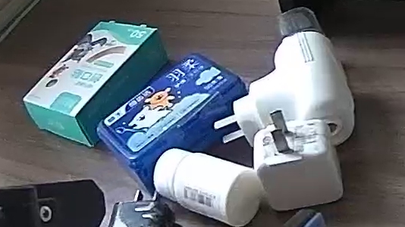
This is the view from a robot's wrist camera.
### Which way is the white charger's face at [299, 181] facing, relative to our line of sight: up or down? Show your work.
Normal (right, down, forward): (-0.12, 0.65, -0.75)
Result: Down

